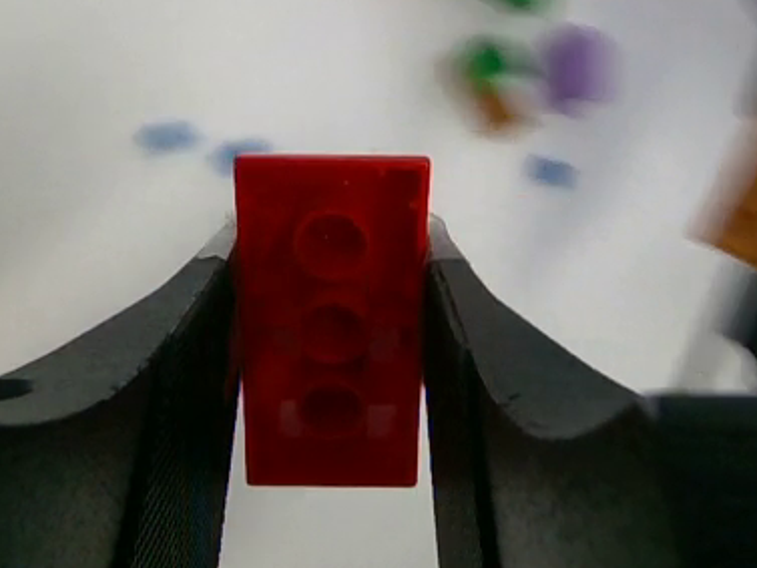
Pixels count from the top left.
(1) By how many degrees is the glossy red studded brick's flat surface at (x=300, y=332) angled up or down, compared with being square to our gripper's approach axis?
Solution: 33 deg up.
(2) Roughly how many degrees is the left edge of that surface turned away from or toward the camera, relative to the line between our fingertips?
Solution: 2 deg toward.
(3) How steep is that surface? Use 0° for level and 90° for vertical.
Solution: 46 deg.
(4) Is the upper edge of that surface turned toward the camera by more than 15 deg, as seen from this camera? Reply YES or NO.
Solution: YES
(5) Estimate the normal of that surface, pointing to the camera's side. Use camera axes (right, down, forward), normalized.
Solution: (0.04, 0.46, -0.89)
